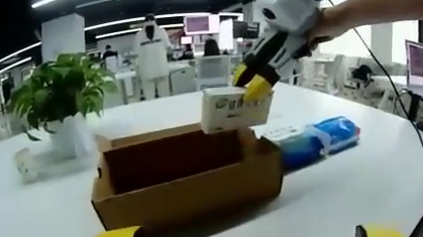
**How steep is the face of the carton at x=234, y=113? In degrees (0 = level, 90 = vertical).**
79°

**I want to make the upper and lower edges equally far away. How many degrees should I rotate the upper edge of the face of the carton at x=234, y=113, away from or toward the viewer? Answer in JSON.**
{"turn": "away", "degrees": 29}

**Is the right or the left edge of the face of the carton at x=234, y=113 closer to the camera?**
the left edge

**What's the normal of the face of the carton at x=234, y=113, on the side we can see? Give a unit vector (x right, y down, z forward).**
[0.41, 0.43, -0.81]

